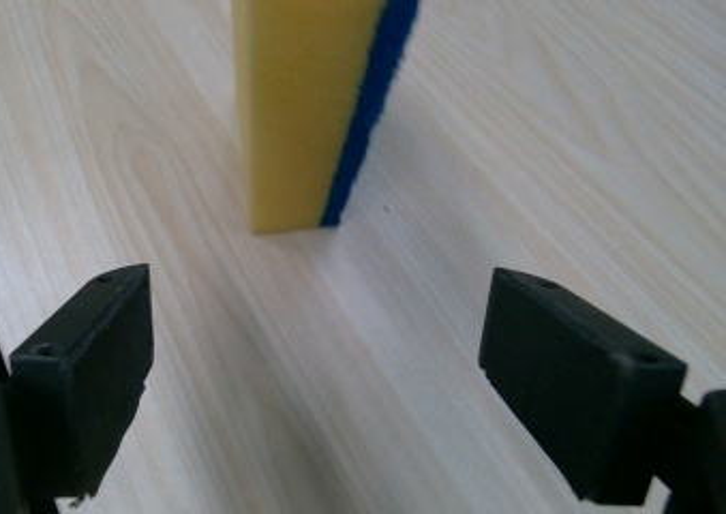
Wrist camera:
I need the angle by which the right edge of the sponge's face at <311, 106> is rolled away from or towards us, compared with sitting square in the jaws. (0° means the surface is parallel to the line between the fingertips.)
4 degrees away

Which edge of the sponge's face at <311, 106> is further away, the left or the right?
Right

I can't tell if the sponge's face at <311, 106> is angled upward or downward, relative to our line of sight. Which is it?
Down

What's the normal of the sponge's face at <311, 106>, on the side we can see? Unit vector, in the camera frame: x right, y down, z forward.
x=0.13, y=0.93, z=-0.35

